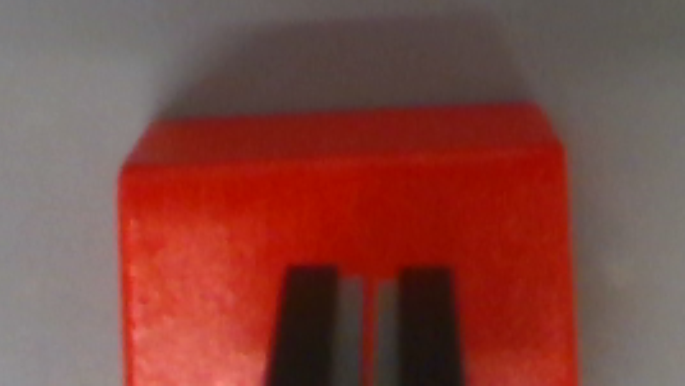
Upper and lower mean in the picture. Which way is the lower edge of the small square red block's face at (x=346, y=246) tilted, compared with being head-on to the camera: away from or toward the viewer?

away from the viewer

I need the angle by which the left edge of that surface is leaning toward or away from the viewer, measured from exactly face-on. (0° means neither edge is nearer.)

toward the viewer by 1°

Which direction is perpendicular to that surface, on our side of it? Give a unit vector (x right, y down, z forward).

(0.01, 0.23, -0.97)

